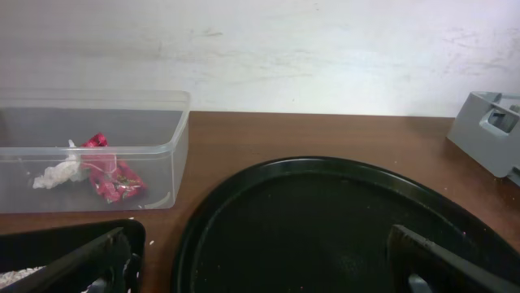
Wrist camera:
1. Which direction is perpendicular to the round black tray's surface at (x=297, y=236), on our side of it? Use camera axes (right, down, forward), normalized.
x=0.06, y=-0.86, z=-0.51
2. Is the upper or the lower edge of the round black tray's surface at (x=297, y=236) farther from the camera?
Upper.
